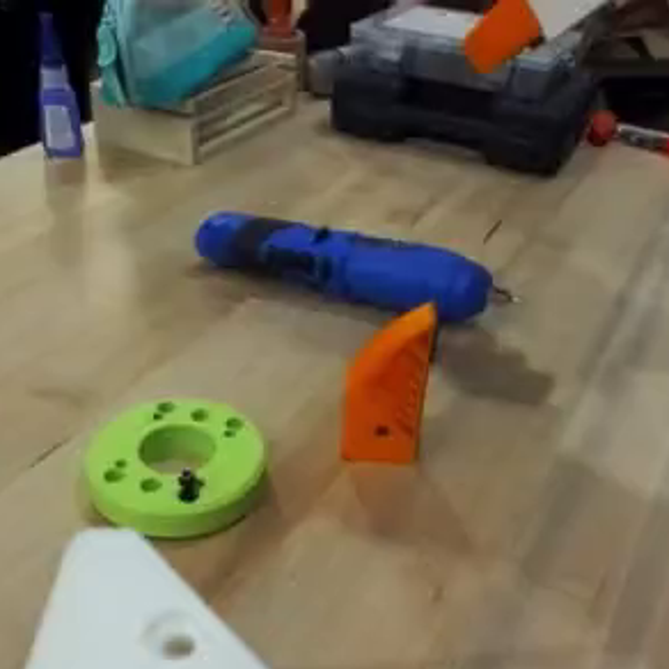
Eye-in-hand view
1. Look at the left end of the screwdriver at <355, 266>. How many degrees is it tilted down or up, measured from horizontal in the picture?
up by 12°
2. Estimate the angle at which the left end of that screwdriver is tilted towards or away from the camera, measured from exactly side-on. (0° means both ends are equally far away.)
away by 18°
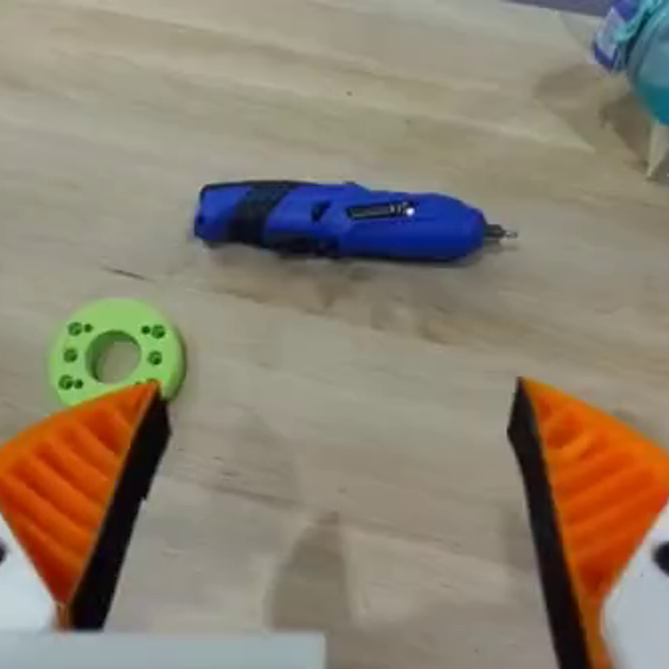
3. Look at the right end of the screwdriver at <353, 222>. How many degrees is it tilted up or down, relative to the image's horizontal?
down by 5°
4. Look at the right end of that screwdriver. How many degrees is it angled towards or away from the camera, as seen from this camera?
towards by 7°
